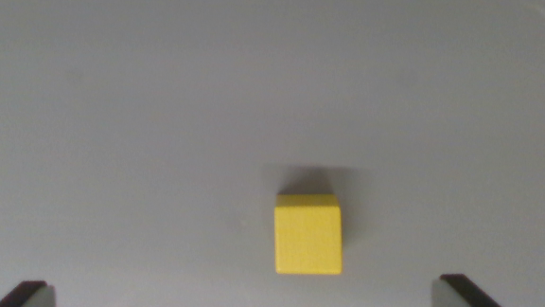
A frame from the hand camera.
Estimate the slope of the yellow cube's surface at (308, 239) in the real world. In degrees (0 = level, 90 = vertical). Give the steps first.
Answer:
Normal (right, down, forward): (0.00, 0.11, -0.99)
Up: (-0.01, 0.13, -0.99)
Result: 1°.
